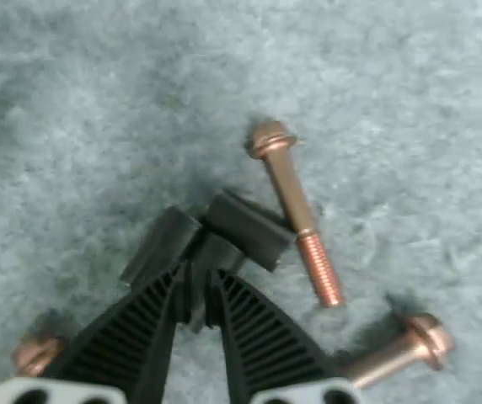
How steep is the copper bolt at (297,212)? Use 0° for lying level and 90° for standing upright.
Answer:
5 degrees
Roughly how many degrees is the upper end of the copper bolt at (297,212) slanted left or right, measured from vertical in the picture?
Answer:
Left by 21 degrees
